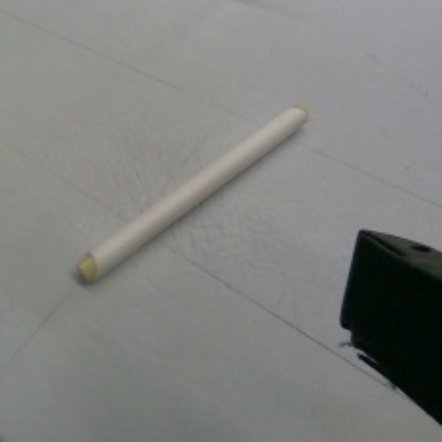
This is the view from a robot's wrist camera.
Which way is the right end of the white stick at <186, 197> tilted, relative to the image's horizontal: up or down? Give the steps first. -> Ends: right <305, 109>; left <79, 274>
Result: Up.
